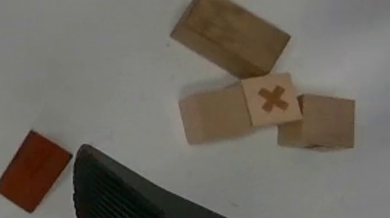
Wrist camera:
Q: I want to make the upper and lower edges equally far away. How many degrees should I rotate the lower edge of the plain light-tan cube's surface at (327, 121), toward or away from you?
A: Turn it away from me by 8°
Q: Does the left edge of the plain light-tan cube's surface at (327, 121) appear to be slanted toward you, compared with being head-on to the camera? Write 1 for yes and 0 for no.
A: 1
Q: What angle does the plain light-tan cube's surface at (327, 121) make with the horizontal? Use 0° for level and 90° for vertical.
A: 1°
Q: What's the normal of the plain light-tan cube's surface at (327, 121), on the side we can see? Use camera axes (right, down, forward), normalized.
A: (0.32, -0.14, -0.94)
